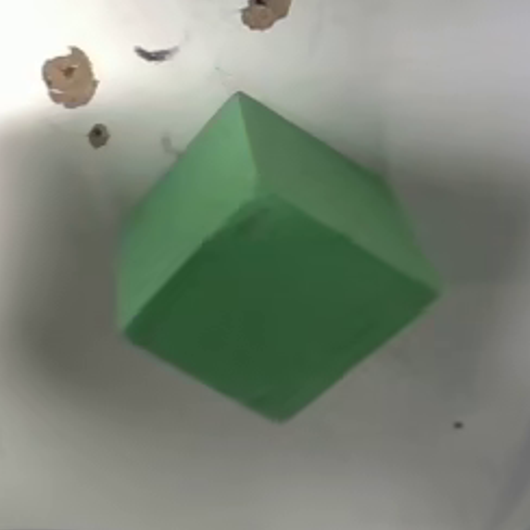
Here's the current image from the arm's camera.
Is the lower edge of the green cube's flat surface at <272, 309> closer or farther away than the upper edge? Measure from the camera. Farther away
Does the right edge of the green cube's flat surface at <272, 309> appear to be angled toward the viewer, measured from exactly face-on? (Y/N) N
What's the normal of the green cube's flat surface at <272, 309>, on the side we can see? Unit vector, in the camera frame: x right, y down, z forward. [0.12, 0.54, -0.83]
